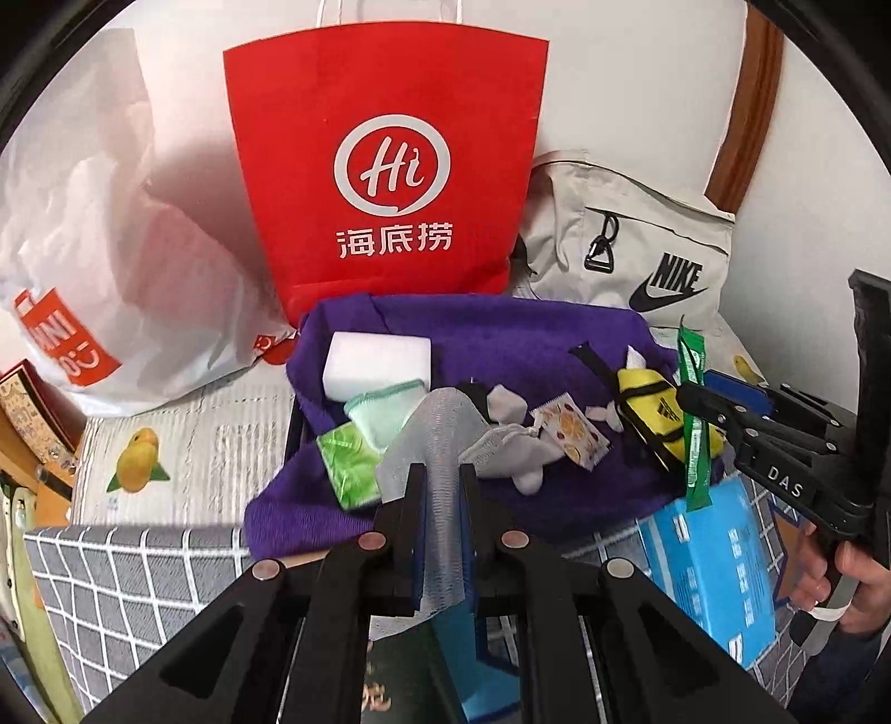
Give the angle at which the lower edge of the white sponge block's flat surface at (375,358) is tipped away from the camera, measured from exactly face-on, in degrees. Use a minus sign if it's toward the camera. -38
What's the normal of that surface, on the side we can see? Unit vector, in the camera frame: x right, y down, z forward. x=0.13, y=-0.60, z=-0.79
